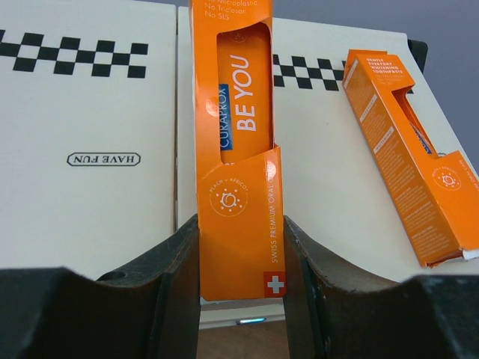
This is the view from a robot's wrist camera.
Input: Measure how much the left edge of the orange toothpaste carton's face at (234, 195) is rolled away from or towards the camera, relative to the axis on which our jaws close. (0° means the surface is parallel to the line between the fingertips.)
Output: towards by 4°
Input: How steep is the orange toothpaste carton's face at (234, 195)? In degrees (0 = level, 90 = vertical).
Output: 23°
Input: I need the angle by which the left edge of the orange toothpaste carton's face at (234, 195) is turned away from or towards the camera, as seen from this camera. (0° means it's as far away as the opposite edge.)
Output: towards by 2°
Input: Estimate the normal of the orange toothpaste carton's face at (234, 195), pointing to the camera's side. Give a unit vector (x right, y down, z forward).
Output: x=0.04, y=-0.13, z=-0.99
